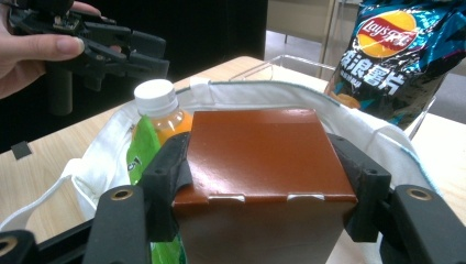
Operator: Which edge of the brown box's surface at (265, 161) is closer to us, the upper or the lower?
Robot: the lower edge
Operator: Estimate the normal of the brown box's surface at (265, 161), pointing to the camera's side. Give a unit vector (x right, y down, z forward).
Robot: [0.00, -0.78, -0.63]
